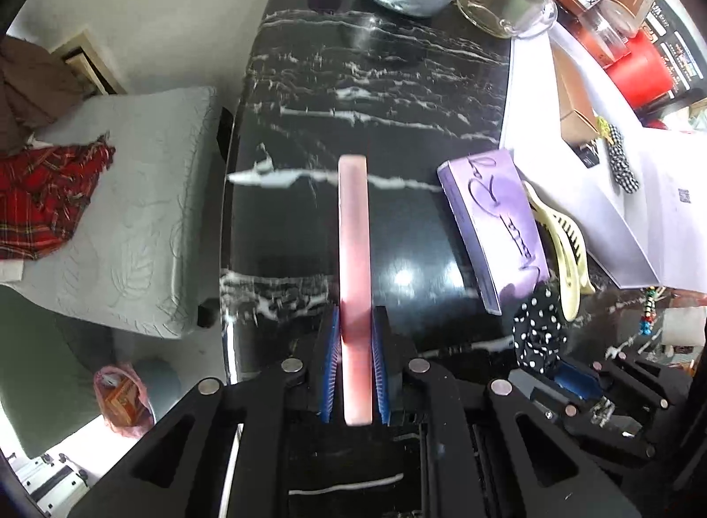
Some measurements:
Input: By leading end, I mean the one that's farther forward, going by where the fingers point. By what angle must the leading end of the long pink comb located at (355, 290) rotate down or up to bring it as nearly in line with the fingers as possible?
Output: Turn it down by 65 degrees
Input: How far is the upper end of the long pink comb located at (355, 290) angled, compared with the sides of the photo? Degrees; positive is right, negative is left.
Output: -2
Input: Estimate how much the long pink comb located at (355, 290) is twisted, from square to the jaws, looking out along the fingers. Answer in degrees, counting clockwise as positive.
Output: -3
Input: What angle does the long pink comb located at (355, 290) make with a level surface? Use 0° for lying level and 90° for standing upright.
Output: 3 degrees
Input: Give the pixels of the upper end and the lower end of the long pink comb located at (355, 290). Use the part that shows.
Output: (350, 155) and (360, 425)
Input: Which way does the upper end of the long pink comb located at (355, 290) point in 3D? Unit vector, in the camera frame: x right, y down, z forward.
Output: (-0.04, -0.99, 0.11)
